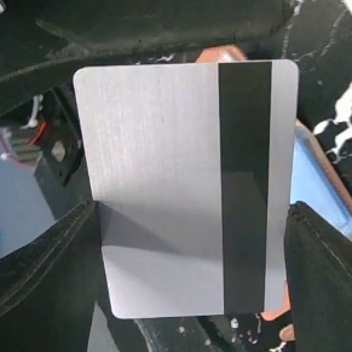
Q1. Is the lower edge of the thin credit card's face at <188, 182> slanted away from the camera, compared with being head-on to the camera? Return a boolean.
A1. true

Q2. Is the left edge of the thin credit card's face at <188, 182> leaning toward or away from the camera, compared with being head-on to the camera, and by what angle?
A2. 1 deg toward

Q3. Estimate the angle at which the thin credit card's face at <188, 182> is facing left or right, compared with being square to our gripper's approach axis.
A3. 1 deg right

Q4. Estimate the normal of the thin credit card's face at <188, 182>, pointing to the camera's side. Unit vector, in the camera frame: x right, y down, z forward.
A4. (-0.01, 0.54, -0.84)

